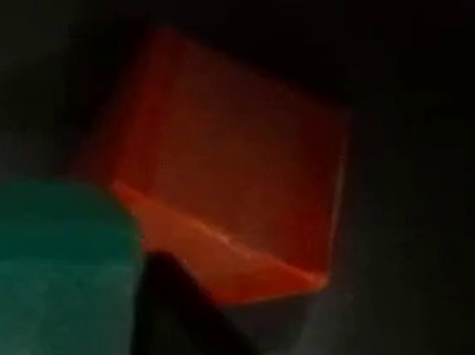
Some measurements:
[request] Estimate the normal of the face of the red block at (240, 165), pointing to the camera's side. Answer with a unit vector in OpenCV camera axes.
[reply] x=0.58, y=-0.53, z=-0.61
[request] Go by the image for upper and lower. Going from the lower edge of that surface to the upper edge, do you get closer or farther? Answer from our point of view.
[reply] Farther
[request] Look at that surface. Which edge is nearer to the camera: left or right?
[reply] The left edge
